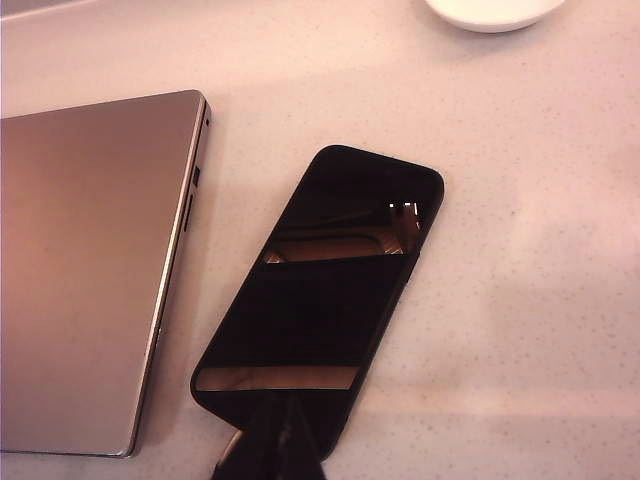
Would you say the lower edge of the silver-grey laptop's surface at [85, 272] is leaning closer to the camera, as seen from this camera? Yes.
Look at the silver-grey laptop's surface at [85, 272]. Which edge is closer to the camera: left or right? Right.
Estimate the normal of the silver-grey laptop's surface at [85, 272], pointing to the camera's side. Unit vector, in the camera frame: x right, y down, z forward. [-0.23, -0.45, -0.86]
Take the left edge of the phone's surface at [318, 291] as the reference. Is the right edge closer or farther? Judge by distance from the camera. Closer.
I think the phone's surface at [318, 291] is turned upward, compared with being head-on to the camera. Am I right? Yes.
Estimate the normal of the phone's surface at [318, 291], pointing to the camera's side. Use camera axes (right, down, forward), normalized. [-0.23, -0.43, -0.87]
